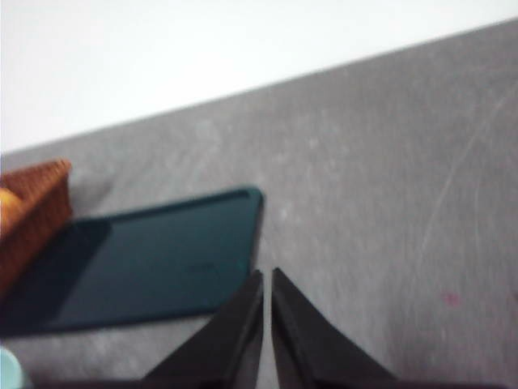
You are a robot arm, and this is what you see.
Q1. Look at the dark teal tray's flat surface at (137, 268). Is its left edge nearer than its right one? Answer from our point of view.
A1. no

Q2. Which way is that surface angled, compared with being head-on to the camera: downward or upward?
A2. upward

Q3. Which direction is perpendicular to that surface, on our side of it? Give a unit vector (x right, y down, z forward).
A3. (-0.31, -0.79, -0.53)

